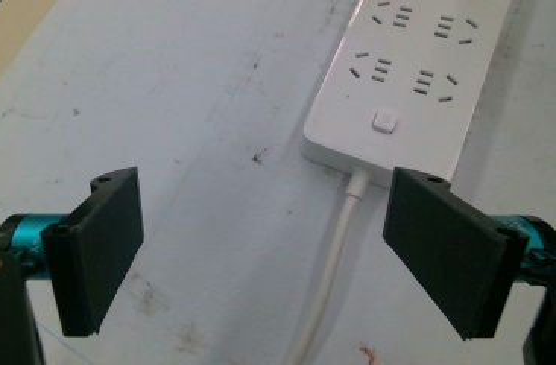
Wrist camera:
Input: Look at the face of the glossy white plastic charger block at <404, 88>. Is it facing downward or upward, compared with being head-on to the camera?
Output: upward
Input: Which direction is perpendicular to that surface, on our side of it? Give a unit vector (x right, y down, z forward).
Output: x=-0.02, y=-0.30, z=-0.95
